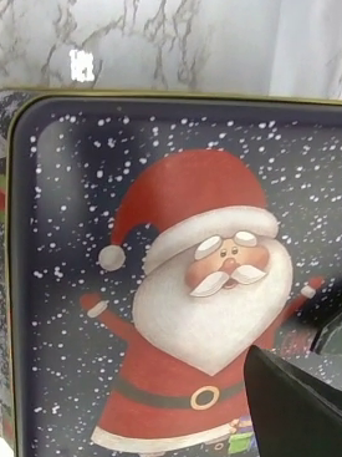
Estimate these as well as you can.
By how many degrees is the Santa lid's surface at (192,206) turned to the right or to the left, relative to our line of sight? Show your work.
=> Normal (right, down, forward): [0.46, 0.35, -0.82]
Result: 31 deg right.
